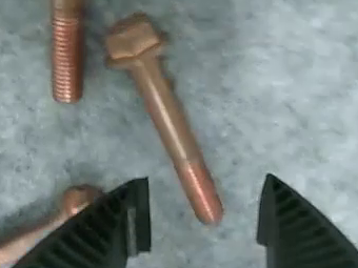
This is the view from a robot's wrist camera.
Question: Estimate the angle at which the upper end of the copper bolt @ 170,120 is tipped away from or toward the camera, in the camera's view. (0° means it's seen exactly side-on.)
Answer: Toward the camera by 29°

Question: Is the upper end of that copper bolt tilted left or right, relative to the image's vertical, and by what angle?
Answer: Left by 24°

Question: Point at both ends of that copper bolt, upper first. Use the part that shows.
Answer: 123,18 and 216,223

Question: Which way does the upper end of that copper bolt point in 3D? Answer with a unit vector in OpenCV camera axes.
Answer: [-0.36, -0.79, -0.49]

